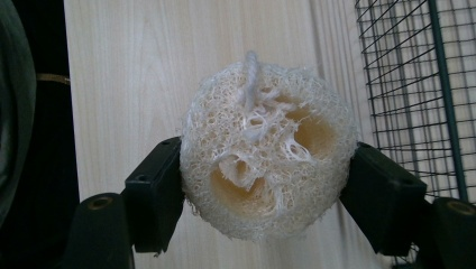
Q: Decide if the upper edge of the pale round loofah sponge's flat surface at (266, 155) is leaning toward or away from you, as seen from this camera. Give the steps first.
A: Normal (right, down, forward): (0.08, 0.16, -0.98)
Result: Toward
